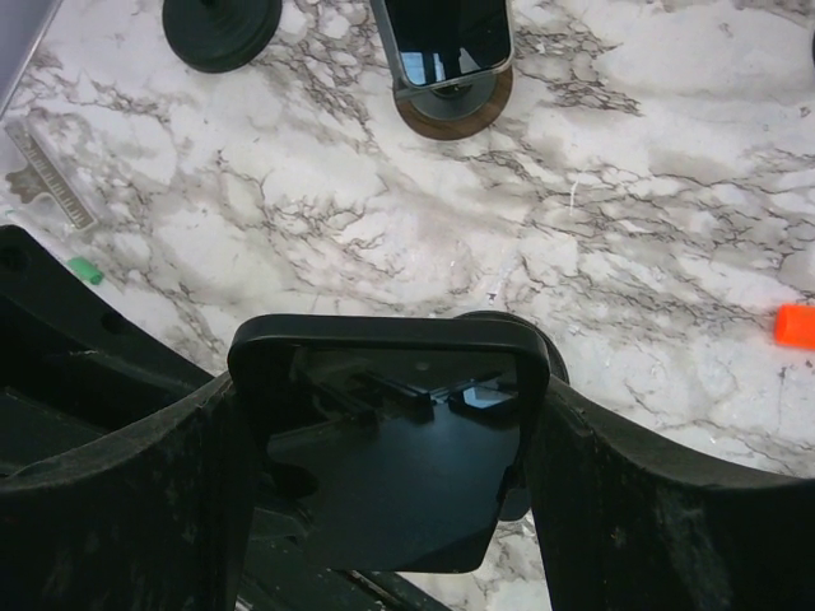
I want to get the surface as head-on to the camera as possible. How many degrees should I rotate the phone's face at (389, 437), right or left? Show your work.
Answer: Normal (right, down, forward): (-0.02, 0.66, -0.75)
Result: turn it right by 4°
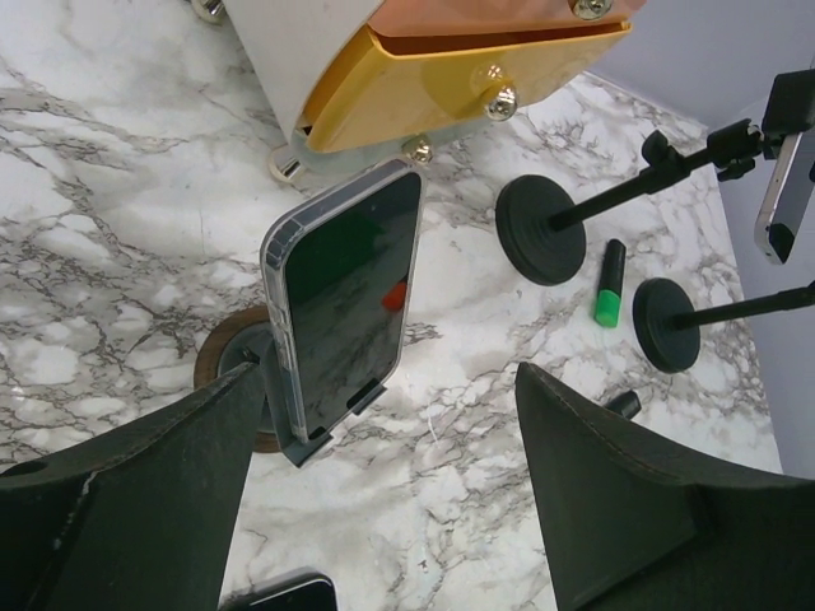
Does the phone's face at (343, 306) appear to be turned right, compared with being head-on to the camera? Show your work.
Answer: Normal (right, down, forward): (0.74, 0.55, -0.37)
Result: yes
